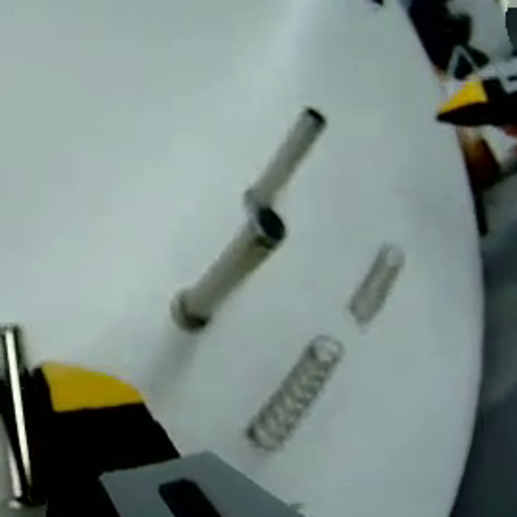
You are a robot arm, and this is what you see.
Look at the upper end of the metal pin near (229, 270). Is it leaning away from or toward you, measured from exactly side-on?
Toward me
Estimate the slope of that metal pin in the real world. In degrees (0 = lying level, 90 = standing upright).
89 deg
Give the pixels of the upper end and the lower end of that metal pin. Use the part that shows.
(277, 214) and (177, 322)
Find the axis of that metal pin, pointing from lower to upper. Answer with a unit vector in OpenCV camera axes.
(0.51, -0.51, -0.69)
